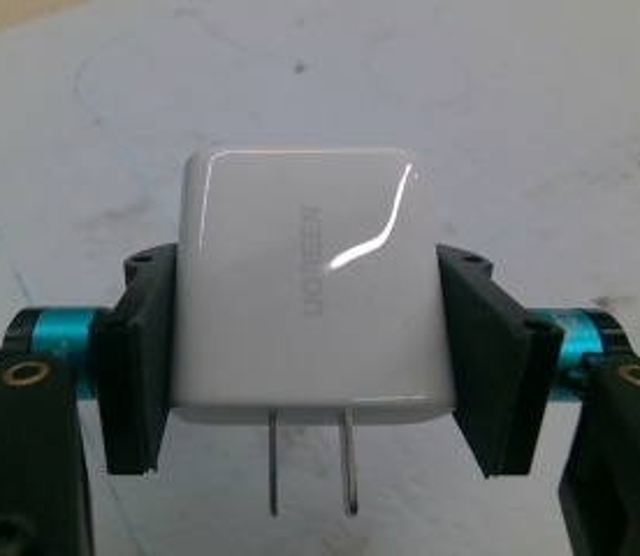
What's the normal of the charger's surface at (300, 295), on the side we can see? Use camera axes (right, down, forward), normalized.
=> [0.11, -0.35, -0.93]
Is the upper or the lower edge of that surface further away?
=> Upper
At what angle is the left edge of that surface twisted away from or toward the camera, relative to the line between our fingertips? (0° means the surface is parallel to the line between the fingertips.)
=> 0 degrees
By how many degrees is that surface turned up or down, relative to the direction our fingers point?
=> 38 degrees up
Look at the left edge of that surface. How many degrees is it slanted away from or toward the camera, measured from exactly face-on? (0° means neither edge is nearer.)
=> 5 degrees toward
